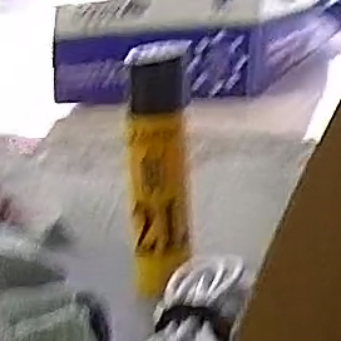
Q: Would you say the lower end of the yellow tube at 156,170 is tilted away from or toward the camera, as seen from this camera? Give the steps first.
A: Ends: lower 165,296; upper 156,44
Axis, upper to lower (right, down, forward): x=0.09, y=0.96, z=0.25
Result: away from the camera
